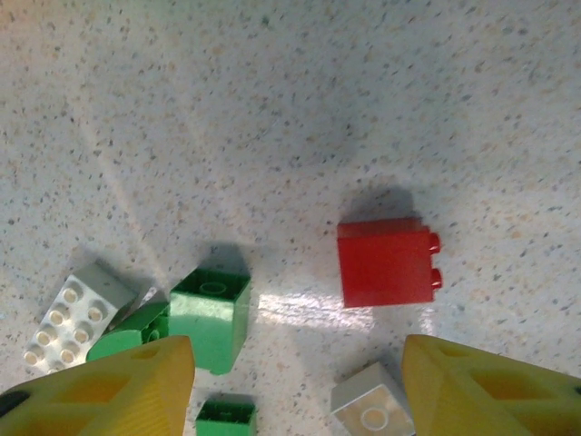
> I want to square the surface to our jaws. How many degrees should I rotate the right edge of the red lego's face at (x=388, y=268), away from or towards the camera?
turn it 7 degrees away from the camera
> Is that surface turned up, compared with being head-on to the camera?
nope
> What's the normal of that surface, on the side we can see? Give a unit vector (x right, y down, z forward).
x=-0.13, y=0.15, z=-0.98
